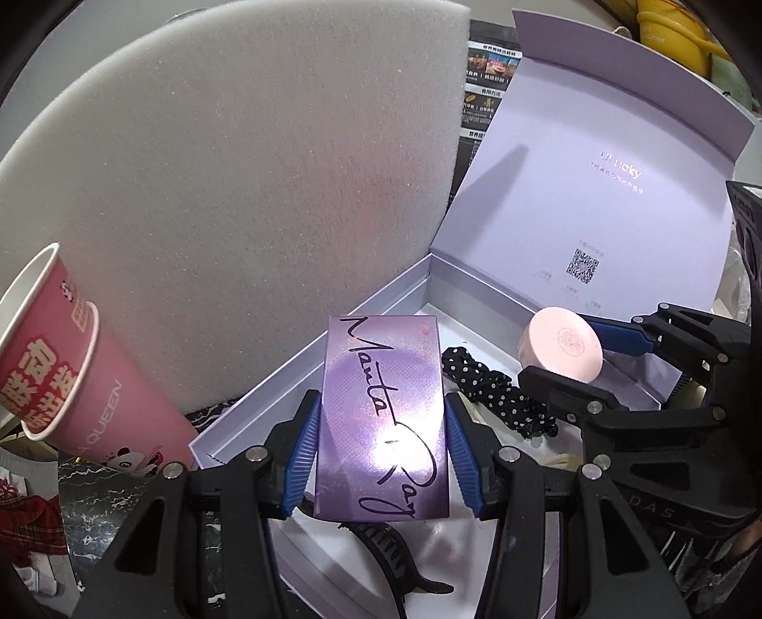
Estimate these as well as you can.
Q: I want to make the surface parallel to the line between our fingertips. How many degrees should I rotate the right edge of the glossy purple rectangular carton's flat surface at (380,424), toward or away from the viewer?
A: Turn it toward the viewer by 1 deg.
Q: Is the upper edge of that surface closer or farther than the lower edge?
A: Farther.
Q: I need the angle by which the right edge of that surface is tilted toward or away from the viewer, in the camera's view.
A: Away from the viewer by 2 deg.
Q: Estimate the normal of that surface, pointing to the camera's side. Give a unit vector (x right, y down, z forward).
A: x=0.03, y=-0.56, z=-0.83
